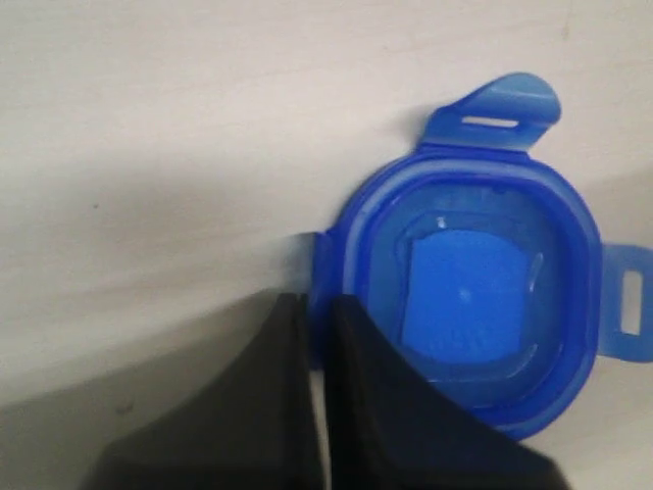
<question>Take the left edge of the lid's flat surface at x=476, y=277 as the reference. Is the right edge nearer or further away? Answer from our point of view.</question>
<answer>further away</answer>
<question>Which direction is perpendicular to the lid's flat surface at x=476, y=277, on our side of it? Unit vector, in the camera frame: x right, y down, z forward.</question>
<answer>(0.22, 0.06, -0.97)</answer>
